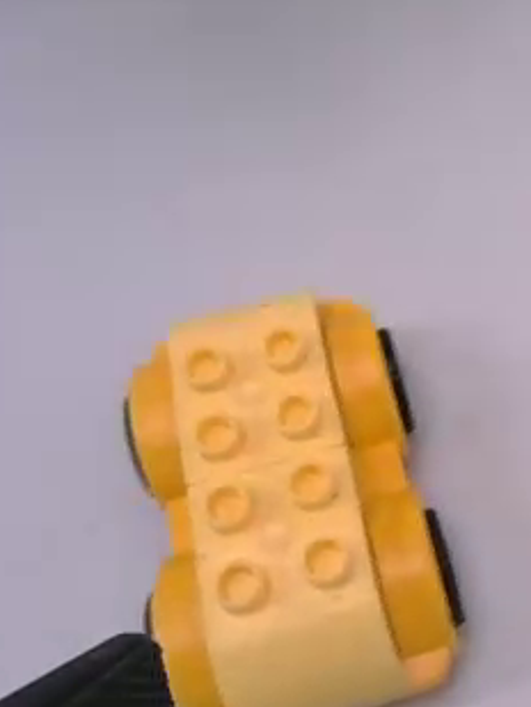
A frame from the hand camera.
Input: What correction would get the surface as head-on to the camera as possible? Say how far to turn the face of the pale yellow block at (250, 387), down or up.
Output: turn it 26 degrees down
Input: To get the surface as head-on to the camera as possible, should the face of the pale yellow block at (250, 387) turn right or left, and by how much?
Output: turn it 16 degrees right
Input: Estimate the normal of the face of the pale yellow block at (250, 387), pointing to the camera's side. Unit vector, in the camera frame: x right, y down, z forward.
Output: [-0.23, -0.46, -0.86]
